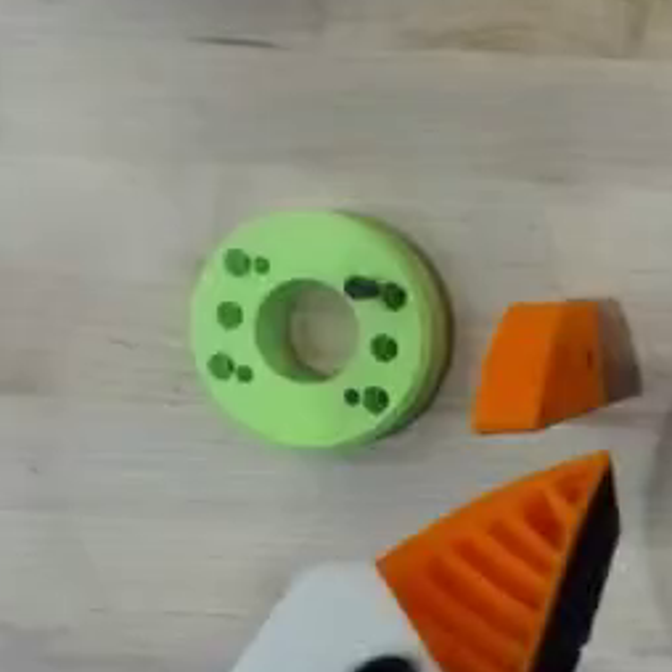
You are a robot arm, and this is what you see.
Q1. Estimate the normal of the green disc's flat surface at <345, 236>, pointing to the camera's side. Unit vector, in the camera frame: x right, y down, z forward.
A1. [-0.45, 0.02, -0.89]

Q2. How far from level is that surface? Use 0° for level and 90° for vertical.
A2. 0°

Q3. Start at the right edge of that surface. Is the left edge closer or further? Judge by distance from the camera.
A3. further

